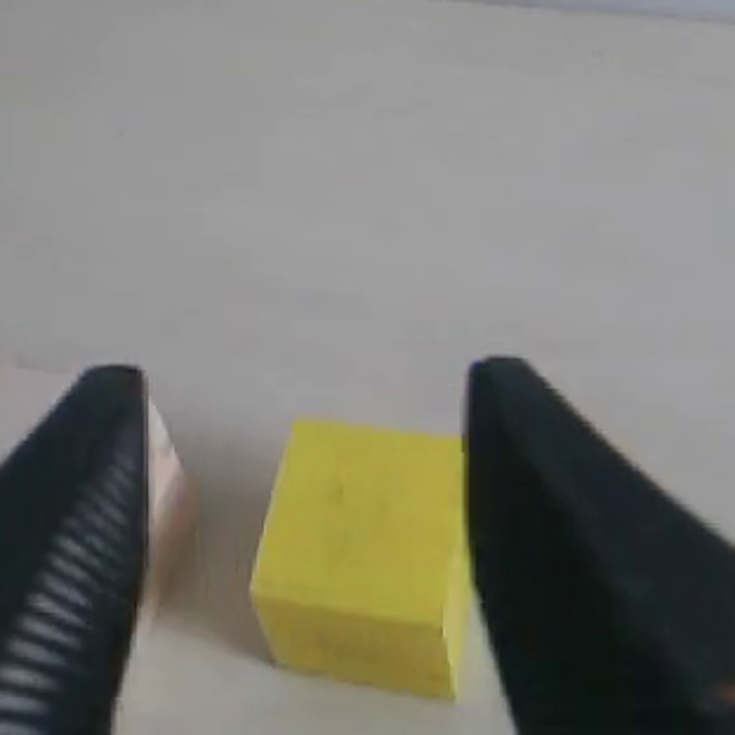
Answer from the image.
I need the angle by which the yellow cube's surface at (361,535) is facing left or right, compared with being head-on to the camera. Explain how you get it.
Normal (right, down, forward): (-0.11, -0.53, -0.84)
Result: 7 degrees left

